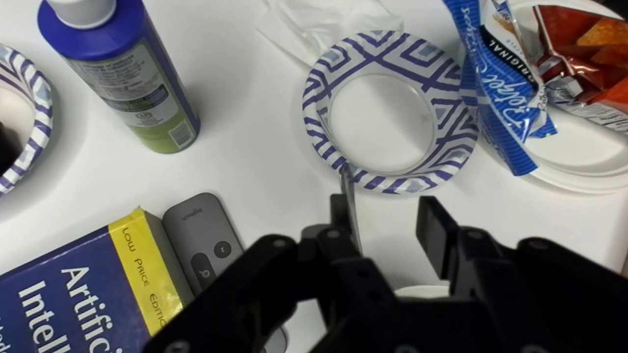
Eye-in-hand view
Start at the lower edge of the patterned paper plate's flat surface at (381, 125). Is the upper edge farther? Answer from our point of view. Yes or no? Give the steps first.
Normal (right, down, forward): x=0.09, y=-0.30, z=-0.95
Result: Yes.
